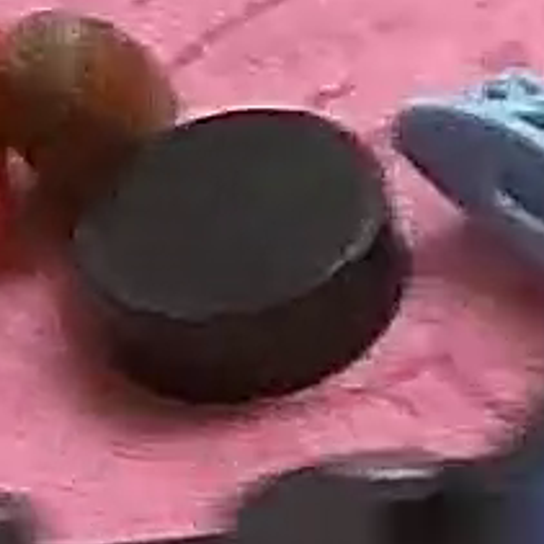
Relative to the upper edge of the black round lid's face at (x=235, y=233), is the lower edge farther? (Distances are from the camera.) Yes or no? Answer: no
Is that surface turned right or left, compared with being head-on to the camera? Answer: left
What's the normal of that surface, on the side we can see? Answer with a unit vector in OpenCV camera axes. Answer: (-0.22, -0.74, -0.64)
